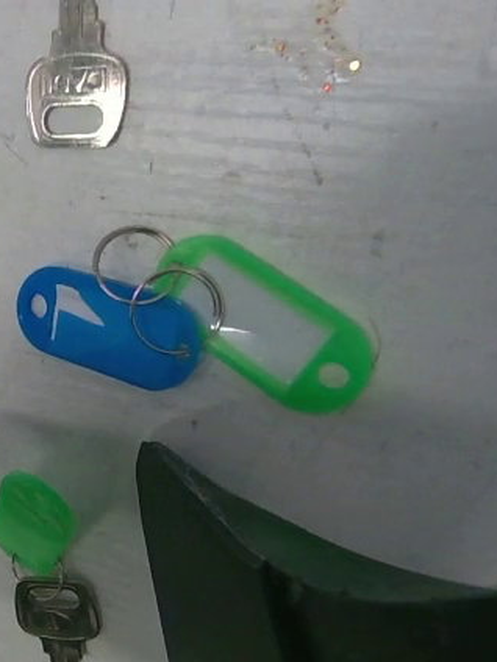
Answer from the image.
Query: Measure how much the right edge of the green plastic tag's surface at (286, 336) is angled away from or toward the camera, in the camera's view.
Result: 7° toward.
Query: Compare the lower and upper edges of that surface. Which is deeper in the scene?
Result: Lower.
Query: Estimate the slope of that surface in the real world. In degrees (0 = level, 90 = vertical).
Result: 1°.
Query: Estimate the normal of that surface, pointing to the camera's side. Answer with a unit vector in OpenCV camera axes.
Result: x=-0.18, y=0.20, z=-0.96
